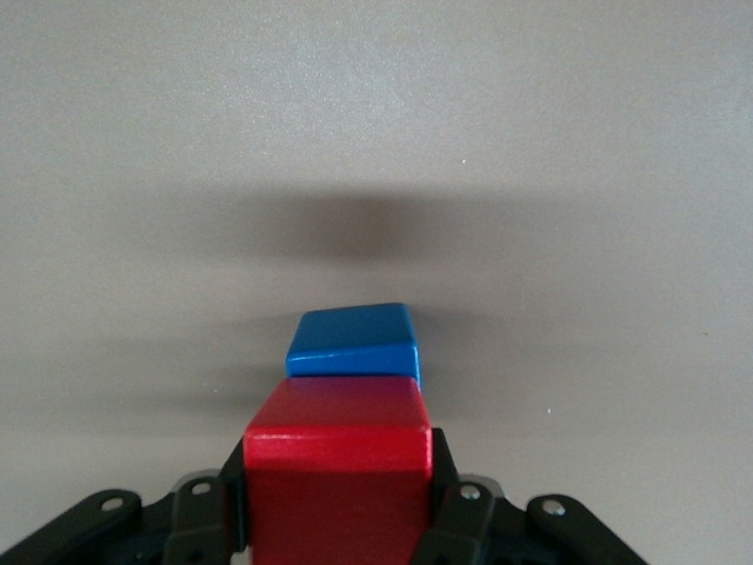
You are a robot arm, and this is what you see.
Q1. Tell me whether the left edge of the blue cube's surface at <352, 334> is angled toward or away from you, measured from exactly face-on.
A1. Away.

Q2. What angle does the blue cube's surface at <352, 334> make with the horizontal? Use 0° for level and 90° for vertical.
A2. 89 deg.

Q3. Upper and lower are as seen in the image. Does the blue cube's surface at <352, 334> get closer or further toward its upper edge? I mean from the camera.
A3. Further.

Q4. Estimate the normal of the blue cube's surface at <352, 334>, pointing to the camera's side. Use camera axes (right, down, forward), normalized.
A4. x=-0.08, y=-0.95, z=-0.29

